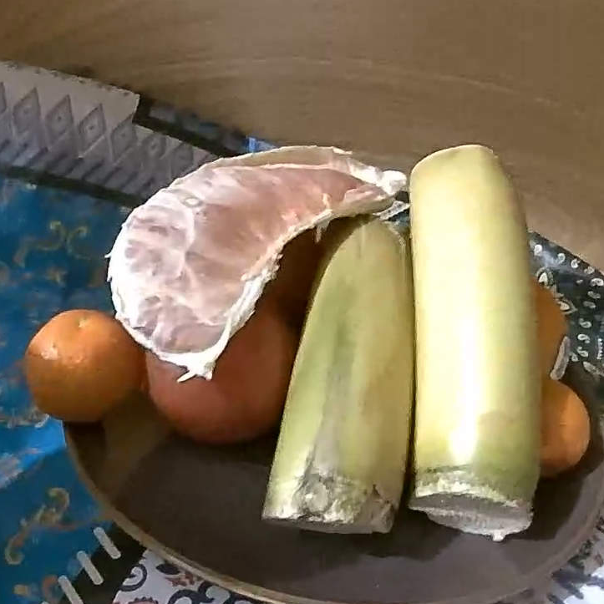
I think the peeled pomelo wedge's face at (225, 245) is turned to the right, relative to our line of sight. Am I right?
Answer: yes
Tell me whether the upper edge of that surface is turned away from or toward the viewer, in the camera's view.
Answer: away from the viewer
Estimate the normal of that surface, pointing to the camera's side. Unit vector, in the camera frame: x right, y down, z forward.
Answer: [0.28, -0.50, -0.82]
